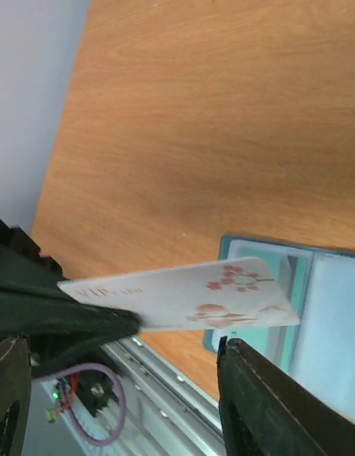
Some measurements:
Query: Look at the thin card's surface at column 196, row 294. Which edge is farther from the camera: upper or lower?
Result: the lower edge
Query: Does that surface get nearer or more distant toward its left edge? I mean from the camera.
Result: more distant
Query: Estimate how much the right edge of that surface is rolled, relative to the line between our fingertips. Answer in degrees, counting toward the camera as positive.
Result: 11
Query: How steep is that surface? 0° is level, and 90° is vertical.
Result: 67°
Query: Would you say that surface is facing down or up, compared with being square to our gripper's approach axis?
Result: down
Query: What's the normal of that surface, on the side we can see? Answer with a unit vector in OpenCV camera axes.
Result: x=-0.11, y=0.78, z=-0.61
